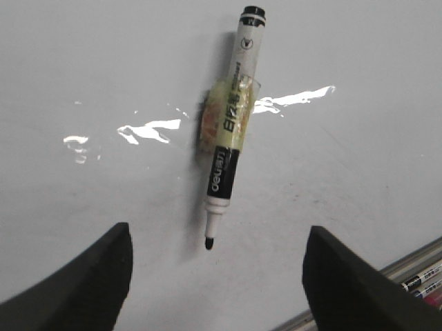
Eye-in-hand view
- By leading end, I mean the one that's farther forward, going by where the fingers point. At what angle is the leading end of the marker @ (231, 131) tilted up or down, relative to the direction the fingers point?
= 68 degrees up
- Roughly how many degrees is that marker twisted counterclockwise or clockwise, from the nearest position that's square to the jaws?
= 10 degrees clockwise
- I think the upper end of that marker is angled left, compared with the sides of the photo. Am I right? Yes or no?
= no
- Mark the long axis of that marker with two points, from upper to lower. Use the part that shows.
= (256, 6) and (208, 249)
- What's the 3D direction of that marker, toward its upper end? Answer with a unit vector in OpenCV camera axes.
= x=0.19, y=-0.98, z=0.00
